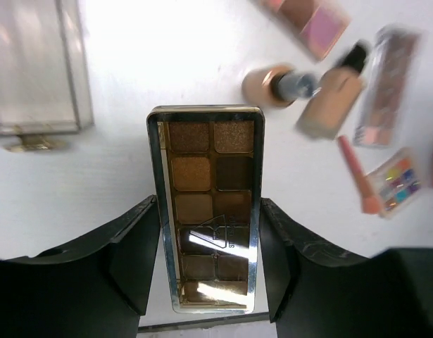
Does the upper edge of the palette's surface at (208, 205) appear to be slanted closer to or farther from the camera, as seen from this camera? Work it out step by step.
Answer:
Normal (right, down, forward): [-0.02, 0.44, -0.90]
Result: closer to the camera
